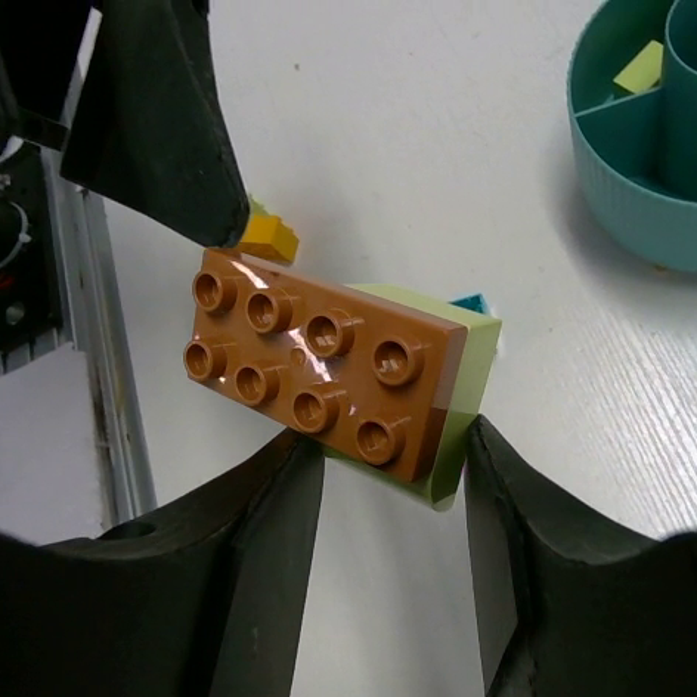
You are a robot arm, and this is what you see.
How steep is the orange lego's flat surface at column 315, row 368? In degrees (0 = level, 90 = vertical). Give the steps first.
Normal (right, down, forward): x=-0.55, y=0.05, z=-0.83
Up: x=-0.41, y=-0.30, z=-0.86
Result: 22 degrees

